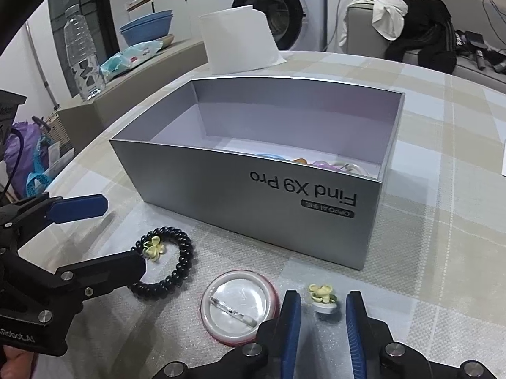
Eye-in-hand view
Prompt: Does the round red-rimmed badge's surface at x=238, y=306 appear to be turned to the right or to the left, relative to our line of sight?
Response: to the left

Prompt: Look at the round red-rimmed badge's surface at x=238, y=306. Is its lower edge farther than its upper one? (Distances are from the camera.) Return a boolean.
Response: false

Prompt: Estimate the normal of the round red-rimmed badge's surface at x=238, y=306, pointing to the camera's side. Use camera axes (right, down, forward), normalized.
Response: [-0.23, -0.72, -0.65]

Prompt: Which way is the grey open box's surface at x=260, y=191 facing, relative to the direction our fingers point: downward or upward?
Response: downward

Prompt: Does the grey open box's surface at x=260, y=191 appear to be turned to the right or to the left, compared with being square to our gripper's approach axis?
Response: to the left

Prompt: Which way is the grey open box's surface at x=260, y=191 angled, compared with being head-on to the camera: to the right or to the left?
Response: to the left

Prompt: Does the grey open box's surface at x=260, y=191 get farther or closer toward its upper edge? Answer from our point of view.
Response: closer

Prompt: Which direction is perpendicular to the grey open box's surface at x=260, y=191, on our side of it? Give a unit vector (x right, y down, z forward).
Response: [-0.49, 0.65, -0.58]

